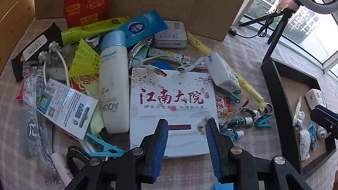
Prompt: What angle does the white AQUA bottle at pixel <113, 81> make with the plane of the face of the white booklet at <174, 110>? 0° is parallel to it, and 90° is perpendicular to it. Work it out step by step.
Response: Ends: lower <119, 132>; upper <114, 30>
Axis, upper to lower (right, down, forward): [0.17, 0.97, -0.19]
Other normal: [0.22, -0.32, -0.92]
Result: 6 degrees

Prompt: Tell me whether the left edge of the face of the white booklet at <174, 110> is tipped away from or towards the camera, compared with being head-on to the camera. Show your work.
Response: Normal (right, down, forward): [0.22, -0.32, -0.92]
Result: towards

